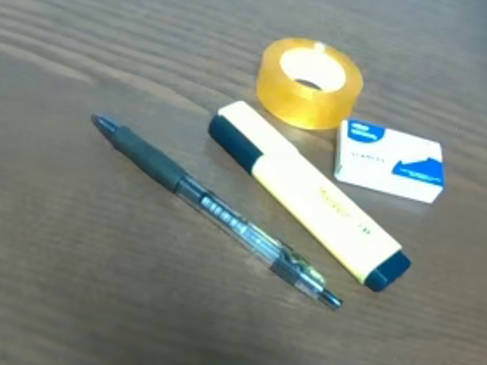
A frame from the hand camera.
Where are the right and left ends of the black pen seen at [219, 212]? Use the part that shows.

[340, 304] and [93, 116]

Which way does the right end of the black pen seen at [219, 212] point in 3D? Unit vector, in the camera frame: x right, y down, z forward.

[0.78, 0.57, -0.27]

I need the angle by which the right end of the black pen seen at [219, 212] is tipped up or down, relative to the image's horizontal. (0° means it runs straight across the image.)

Down by 37 degrees

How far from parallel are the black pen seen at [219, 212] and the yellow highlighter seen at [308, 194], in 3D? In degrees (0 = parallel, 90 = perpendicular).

10 degrees

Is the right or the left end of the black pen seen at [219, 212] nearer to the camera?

Right

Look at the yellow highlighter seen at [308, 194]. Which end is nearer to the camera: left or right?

Right

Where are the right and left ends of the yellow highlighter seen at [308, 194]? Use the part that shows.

[396, 278] and [220, 109]

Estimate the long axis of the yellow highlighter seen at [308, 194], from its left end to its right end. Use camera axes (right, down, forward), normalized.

[0.66, 0.65, -0.37]

